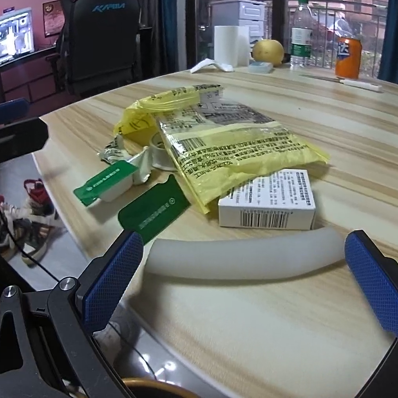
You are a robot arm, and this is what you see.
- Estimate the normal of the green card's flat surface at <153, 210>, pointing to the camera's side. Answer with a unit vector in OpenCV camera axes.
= x=0.63, y=-0.11, z=-0.77
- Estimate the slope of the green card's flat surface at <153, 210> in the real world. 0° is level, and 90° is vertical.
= 59°
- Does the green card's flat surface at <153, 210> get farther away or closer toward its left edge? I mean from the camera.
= Closer
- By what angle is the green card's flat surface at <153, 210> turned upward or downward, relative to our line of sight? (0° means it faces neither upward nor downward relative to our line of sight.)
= 4° up
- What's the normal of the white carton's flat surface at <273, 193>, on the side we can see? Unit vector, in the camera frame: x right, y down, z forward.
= x=-0.10, y=-0.77, z=-0.63
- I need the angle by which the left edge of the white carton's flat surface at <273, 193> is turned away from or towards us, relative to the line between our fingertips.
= 0°
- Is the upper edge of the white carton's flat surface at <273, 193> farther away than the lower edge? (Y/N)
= Y
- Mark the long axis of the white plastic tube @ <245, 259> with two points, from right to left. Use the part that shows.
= <345, 248> and <144, 259>
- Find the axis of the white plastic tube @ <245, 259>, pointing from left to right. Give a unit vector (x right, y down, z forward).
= x=0.99, y=-0.03, z=-0.13
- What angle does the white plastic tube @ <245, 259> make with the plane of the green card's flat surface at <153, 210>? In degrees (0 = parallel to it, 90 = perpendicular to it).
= 47°
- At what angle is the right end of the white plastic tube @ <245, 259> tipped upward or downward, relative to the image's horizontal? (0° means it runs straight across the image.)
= 3° up
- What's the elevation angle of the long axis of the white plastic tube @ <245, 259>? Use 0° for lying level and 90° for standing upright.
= 1°
